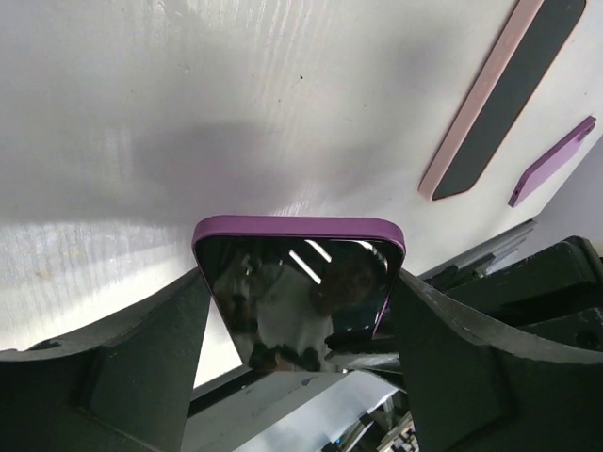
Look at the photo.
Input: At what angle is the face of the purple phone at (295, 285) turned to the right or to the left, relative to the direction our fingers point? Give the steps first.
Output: Normal (right, down, forward): (0.02, 0.78, -0.62)
Fingers: (0.01, -0.76, 0.64)
Result: right by 2 deg
